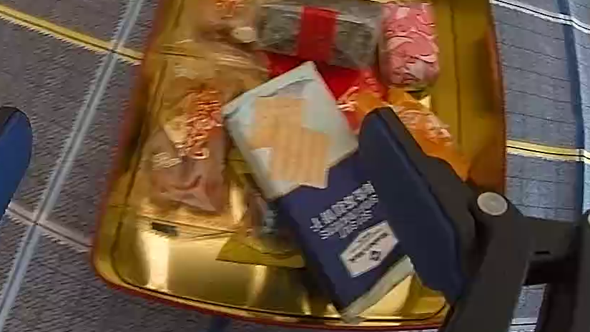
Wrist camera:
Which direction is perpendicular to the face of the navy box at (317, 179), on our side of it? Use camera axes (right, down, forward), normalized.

[0.38, -0.22, -0.90]

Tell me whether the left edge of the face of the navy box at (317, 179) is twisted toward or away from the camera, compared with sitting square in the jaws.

Toward the camera.

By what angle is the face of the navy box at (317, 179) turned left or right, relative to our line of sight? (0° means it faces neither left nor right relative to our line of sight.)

26 deg right.

